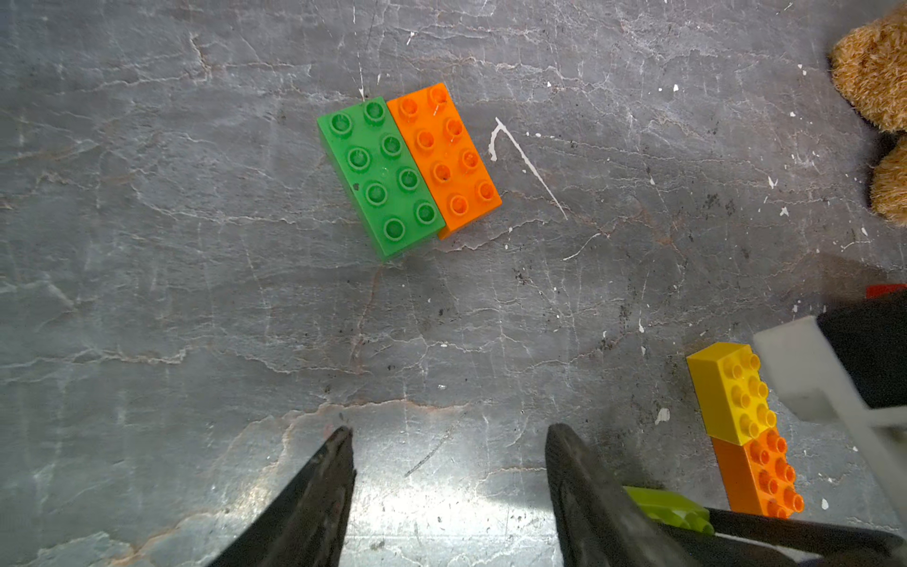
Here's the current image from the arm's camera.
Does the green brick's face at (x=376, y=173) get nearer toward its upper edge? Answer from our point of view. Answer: nope
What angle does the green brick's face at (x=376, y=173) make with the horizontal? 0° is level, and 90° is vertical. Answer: 0°
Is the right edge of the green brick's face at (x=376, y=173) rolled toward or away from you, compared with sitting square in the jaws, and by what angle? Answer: 17° away
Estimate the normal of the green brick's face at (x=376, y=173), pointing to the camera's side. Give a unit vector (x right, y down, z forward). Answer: (0.29, -0.10, -0.95)
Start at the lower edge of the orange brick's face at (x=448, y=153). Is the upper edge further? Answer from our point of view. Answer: yep
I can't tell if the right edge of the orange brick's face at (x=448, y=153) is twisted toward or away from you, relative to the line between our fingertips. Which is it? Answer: away
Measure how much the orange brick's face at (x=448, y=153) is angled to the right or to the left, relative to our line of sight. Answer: 17° right
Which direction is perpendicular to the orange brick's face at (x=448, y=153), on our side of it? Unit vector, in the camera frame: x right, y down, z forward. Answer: (0.28, -0.09, -0.96)
